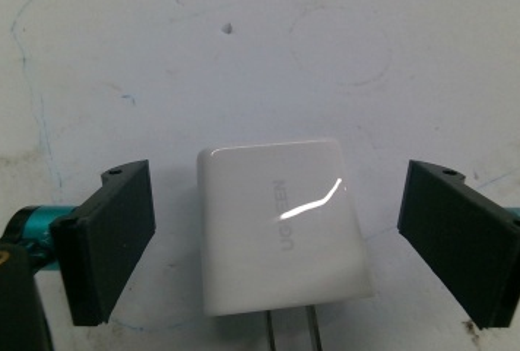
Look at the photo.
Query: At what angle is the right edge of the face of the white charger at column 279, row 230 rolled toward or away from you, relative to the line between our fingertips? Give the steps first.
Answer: Normal (right, down, forward): (0.07, -0.40, -0.91)
Line between the fingertips: (1.00, 0.01, 0.04)
Result: Away by 2°.
